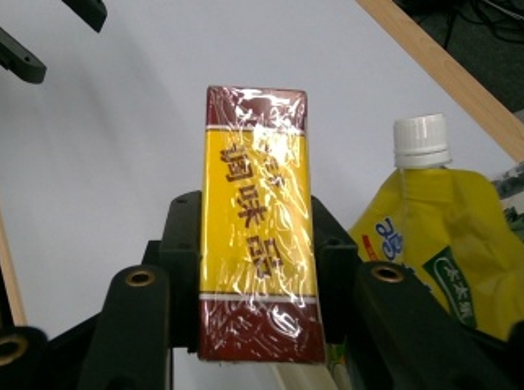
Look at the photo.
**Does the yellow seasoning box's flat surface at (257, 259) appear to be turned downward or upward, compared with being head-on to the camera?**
up

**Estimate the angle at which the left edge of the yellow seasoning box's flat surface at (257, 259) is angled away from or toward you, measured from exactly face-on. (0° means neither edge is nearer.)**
7 degrees toward

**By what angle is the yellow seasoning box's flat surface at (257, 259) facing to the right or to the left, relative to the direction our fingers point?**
1 degree left

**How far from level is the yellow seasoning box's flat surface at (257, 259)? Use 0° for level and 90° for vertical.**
7 degrees

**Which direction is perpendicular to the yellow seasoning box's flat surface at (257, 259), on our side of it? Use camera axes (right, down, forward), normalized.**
x=0.12, y=-0.33, z=-0.94

